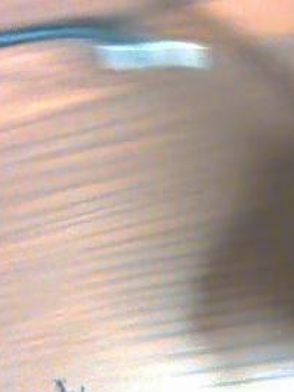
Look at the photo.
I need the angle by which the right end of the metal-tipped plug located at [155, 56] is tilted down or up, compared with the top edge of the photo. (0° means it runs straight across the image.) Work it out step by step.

Ends: right [209, 55]; left [98, 57]
Result: 1 degree up

